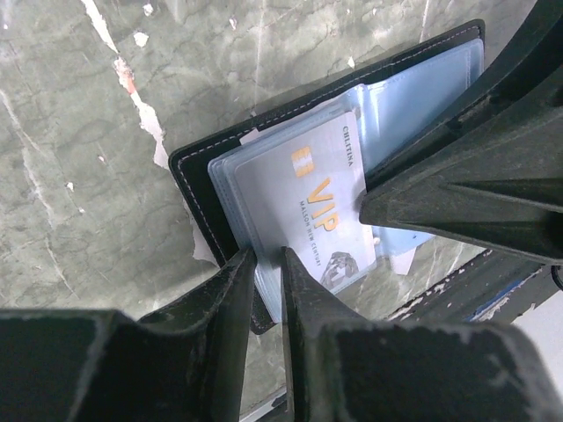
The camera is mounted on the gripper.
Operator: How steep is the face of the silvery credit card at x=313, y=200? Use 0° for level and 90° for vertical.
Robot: 2 degrees
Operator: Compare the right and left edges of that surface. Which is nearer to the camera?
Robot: left
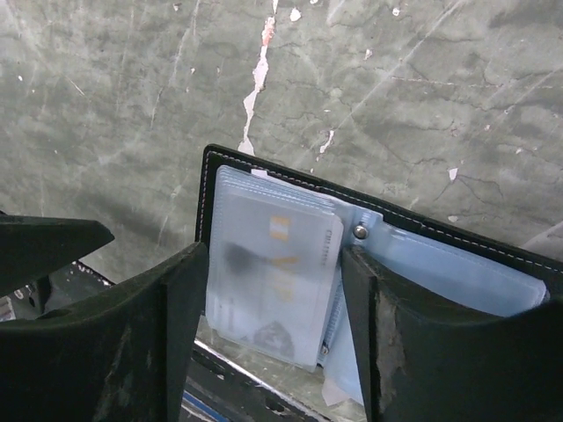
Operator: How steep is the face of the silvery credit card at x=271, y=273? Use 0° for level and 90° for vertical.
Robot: 3 degrees
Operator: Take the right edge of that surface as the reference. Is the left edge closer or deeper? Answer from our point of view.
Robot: deeper
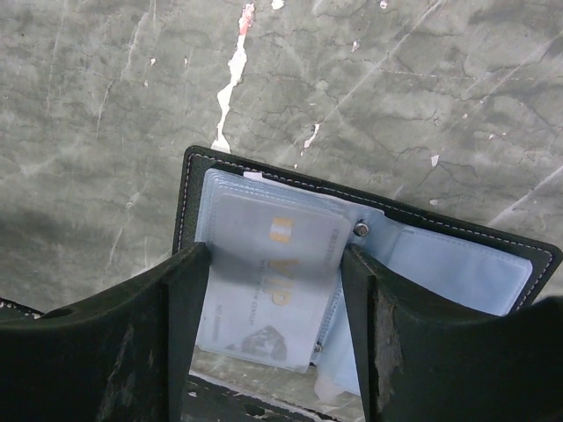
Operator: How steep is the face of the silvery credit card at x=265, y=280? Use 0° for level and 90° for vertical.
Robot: 2 degrees
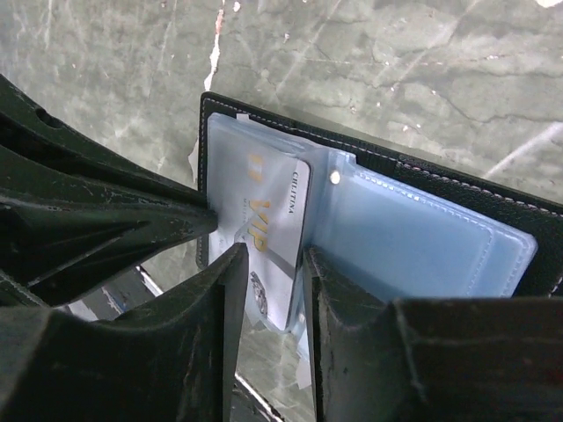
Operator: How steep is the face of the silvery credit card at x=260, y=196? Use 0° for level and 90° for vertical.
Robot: 1 degree
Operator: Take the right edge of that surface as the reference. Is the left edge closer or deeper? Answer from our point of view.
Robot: deeper
